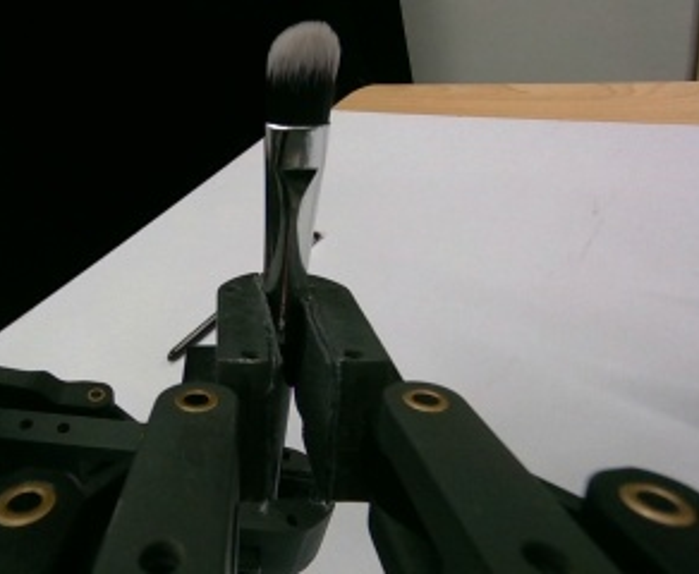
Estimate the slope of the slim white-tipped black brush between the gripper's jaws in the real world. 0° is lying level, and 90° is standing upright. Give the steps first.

Ends: lower <282, 336>; upper <306, 22>
Axis, upper to lower (right, down, forward): x=-0.12, y=0.91, z=0.40
Up: x=-0.26, y=-0.73, z=-0.63
Result: 62 degrees

